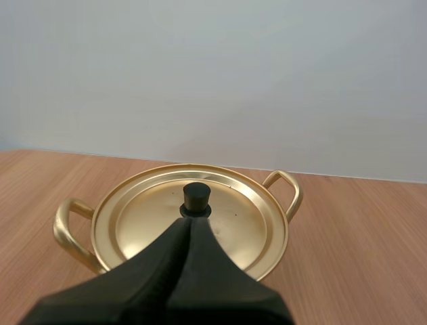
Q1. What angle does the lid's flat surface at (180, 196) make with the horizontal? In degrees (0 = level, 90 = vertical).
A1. 2°

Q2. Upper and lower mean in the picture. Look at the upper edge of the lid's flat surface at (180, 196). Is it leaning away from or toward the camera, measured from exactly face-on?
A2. away

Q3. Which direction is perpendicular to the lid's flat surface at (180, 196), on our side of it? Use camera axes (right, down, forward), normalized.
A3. x=0.05, y=-0.86, z=-0.50

